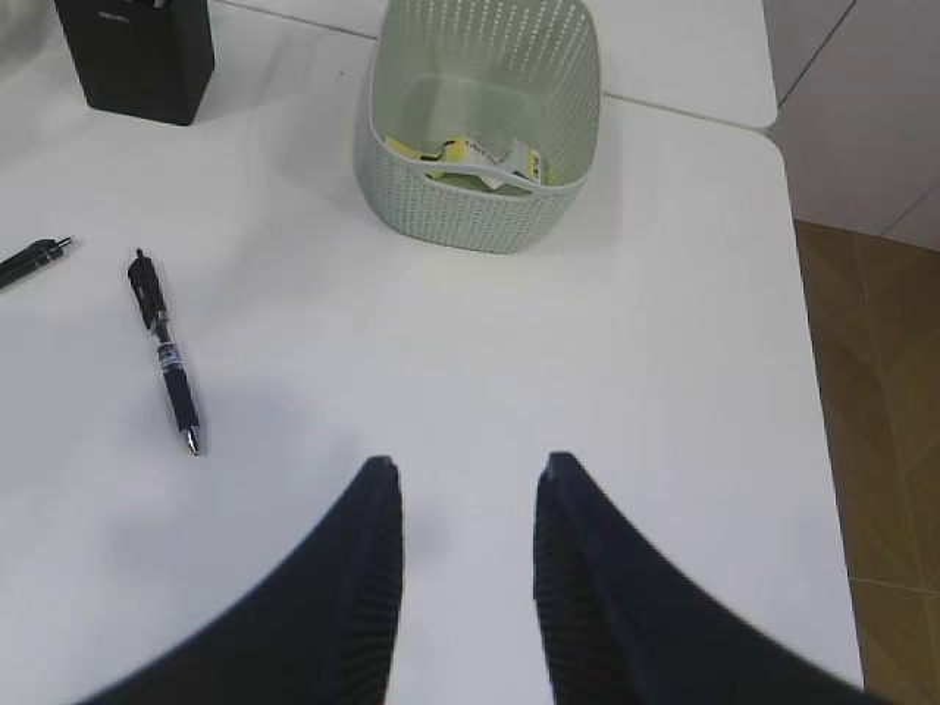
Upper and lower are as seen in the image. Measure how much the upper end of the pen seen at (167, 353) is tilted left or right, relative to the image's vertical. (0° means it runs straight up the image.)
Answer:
left by 17 deg
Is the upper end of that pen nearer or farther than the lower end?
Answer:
farther
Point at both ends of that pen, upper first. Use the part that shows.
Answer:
(135, 250) and (198, 454)
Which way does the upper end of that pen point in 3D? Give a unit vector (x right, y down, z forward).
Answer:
[-0.42, -0.83, 0.37]
